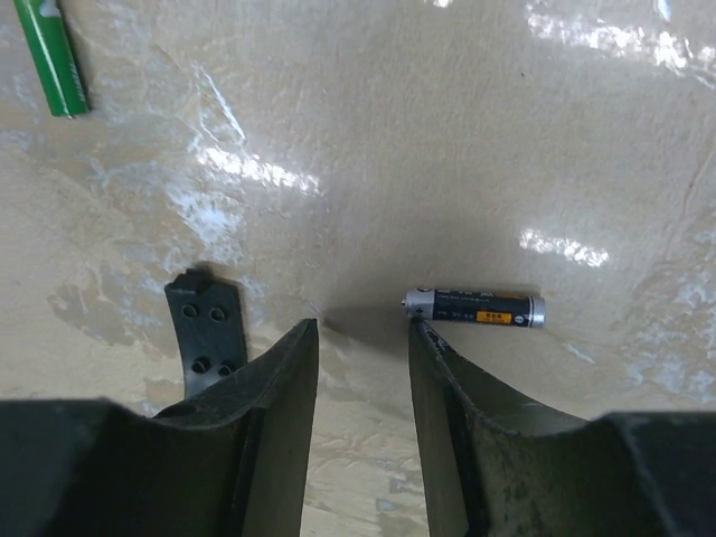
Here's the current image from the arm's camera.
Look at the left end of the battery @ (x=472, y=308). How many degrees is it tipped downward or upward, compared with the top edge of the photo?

Up by 5 degrees

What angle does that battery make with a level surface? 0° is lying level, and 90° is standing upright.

3 degrees

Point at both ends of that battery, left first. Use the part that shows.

(x=403, y=302) and (x=545, y=314)

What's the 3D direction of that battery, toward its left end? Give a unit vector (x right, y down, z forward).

(-0.96, -0.07, 0.27)

